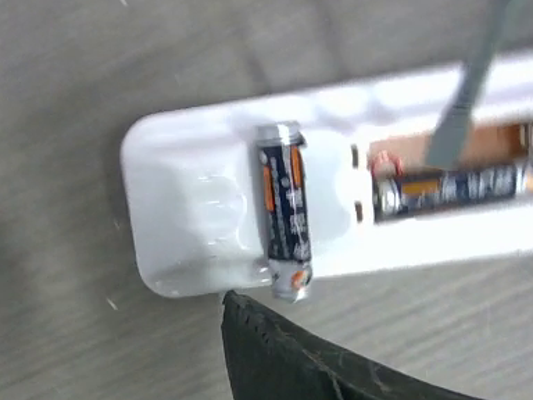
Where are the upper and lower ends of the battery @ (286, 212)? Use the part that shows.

(277, 123) and (294, 300)

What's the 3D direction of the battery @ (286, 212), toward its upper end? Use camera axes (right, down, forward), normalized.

x=-0.10, y=-0.98, z=-0.15

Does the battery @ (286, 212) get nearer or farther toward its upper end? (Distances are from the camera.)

nearer

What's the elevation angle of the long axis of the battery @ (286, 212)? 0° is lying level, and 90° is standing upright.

0°

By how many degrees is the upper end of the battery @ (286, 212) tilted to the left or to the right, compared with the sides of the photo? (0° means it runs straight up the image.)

5° to the left

